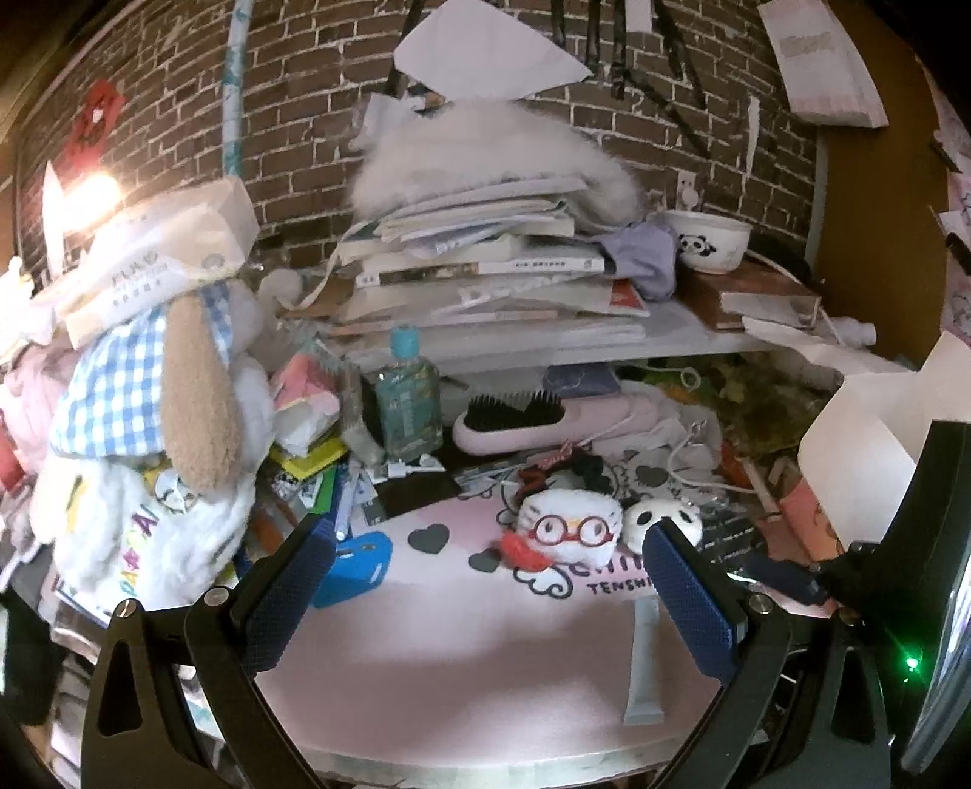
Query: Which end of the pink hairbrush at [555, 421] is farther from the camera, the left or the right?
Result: the right end
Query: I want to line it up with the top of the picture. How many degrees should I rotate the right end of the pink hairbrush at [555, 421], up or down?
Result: turn it down by 4 deg
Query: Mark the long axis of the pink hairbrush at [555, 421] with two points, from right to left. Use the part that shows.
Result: [657, 412] and [451, 429]
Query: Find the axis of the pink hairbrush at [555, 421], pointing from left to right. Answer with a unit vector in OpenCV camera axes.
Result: x=0.98, y=-0.06, z=0.18
